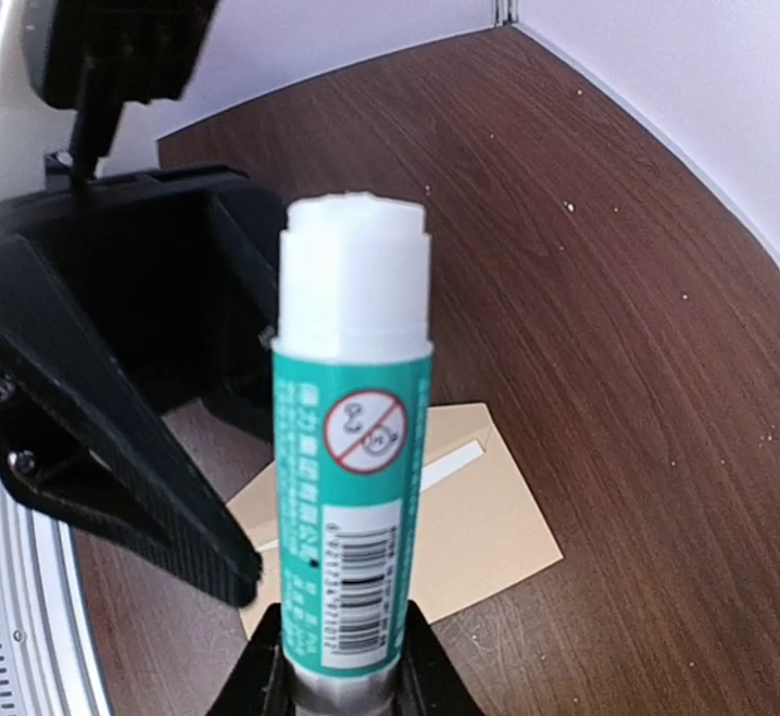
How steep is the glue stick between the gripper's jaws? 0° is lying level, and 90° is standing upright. 39°.
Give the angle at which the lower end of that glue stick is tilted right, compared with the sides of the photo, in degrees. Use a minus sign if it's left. -1
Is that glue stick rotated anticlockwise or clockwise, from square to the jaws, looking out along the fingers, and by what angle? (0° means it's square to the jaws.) Clockwise by 2°.
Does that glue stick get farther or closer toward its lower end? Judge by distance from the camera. Farther.
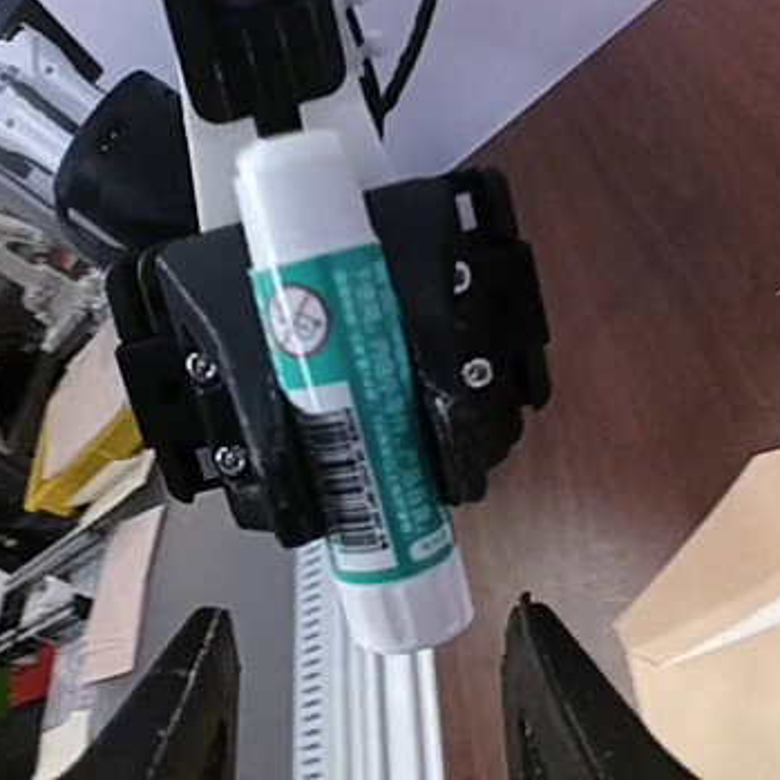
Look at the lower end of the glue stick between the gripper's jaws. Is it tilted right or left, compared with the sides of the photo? Right.
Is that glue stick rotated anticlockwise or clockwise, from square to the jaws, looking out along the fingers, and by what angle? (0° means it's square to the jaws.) Anticlockwise by 15°.
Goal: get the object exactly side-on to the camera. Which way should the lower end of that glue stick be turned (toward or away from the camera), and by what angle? Turn it toward the camera by 8°.
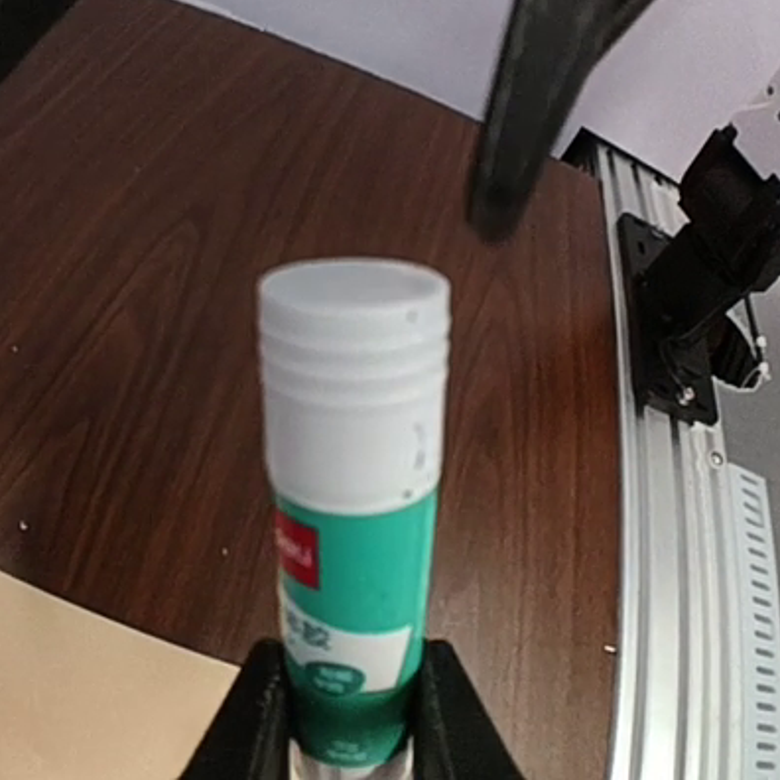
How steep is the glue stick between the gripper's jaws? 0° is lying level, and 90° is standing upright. 54°.
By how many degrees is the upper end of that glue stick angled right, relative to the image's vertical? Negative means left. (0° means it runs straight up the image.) 1
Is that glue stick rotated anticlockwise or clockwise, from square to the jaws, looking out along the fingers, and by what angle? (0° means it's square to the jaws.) Clockwise by 1°.
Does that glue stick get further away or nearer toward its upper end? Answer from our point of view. Nearer.
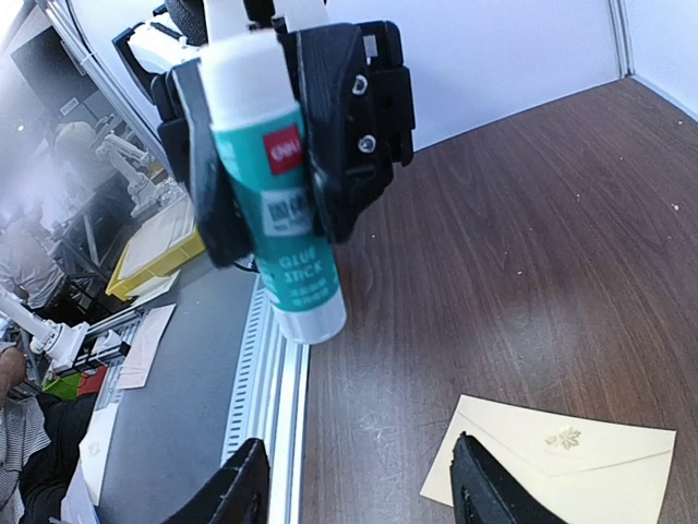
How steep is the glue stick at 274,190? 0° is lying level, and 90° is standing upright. 69°.
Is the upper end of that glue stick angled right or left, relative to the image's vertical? Left.
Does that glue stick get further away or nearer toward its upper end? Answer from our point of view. Nearer.
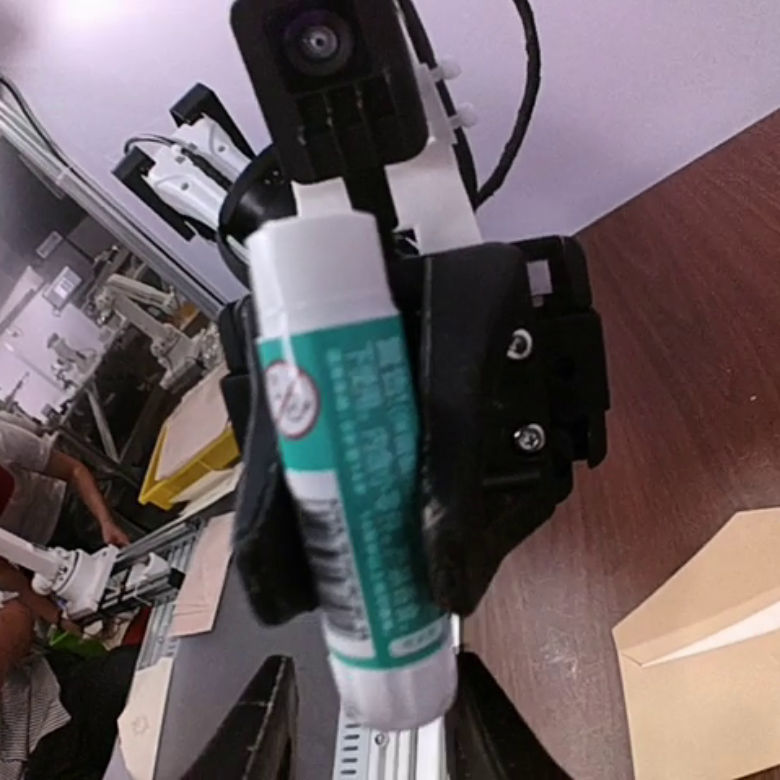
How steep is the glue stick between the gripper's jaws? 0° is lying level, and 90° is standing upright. 49°.
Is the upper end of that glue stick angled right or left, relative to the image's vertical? Left.
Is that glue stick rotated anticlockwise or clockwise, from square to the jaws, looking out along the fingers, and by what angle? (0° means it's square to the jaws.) Anticlockwise by 9°.
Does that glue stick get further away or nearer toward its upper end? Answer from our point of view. Nearer.
